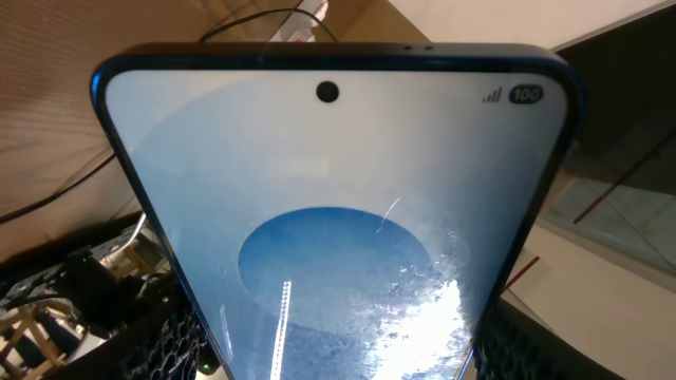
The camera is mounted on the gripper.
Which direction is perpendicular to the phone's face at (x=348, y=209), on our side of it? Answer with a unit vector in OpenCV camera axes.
x=-0.04, y=0.55, z=-0.84
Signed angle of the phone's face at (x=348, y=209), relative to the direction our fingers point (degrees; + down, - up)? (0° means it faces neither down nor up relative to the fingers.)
7
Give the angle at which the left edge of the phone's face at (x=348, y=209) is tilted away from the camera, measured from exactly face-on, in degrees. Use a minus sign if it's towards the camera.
1
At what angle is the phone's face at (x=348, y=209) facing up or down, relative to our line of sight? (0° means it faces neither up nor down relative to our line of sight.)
down by 36 degrees
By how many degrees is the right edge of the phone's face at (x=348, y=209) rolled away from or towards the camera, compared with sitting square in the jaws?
towards by 2 degrees
